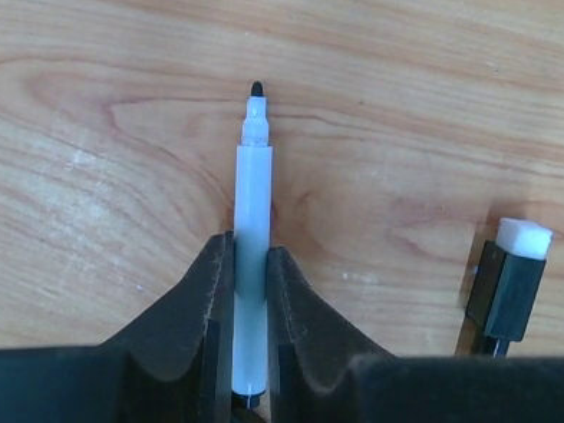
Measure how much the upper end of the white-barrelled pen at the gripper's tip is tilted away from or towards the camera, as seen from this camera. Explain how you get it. Ends: upper (x=255, y=82); lower (x=248, y=407)
Axis, lower to upper (right, down, forward): x=0.02, y=-1.00, z=-0.05
Result: 6° towards
